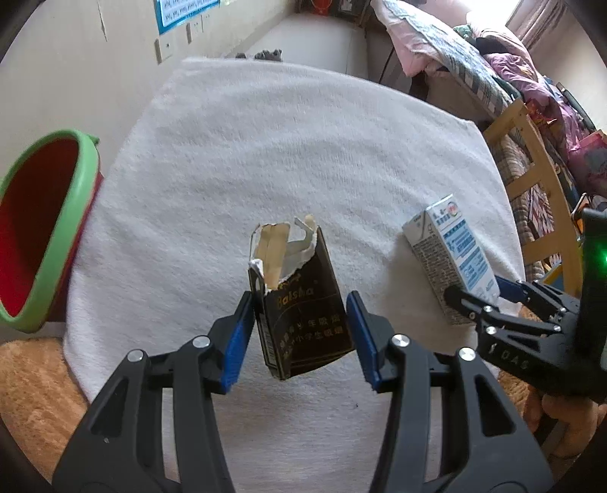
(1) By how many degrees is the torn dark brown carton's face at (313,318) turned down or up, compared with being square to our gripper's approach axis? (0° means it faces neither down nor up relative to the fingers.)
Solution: 16 degrees up
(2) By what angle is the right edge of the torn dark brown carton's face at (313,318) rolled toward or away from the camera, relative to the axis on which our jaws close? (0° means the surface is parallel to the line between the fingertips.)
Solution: 2 degrees away
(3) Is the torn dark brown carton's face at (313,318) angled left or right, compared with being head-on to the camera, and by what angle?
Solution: 6 degrees right
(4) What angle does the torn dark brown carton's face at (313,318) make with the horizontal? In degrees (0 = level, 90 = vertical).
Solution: 20 degrees
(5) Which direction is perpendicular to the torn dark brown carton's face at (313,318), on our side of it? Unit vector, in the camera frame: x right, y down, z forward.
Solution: (0.06, 0.02, -1.00)
